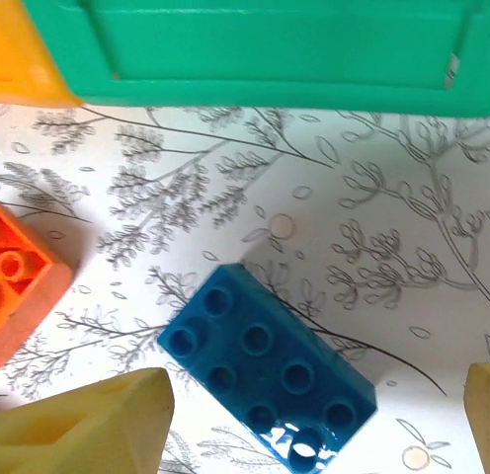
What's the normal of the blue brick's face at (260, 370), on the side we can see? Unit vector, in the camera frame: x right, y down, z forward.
[-0.27, -0.01, -0.96]

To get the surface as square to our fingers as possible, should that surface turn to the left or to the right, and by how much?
turn it 6 degrees to the right

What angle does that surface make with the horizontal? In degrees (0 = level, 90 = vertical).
2 degrees

